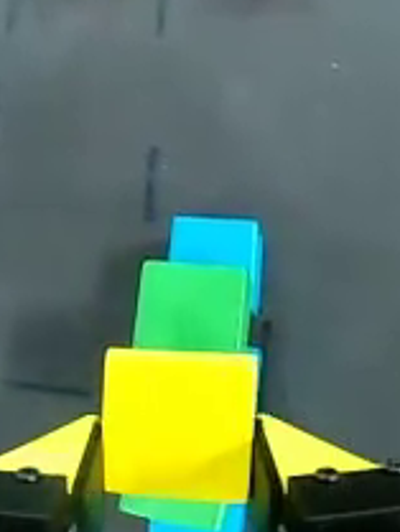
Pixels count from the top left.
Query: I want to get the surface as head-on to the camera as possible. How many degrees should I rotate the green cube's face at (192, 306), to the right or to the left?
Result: Turn it 9 degrees right.
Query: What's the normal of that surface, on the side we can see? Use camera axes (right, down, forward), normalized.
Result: (-0.14, -0.17, -0.98)
